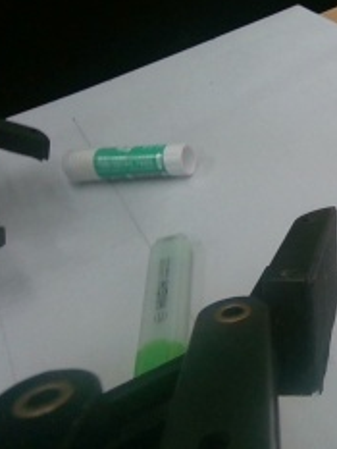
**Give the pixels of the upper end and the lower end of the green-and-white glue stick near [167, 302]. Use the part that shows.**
[173, 235] and [160, 373]

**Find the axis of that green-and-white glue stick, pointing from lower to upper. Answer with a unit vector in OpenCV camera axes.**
(0.07, -0.72, 0.69)

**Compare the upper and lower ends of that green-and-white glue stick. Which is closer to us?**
Lower

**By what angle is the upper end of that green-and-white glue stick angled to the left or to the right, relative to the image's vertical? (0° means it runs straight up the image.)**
Right by 5 deg

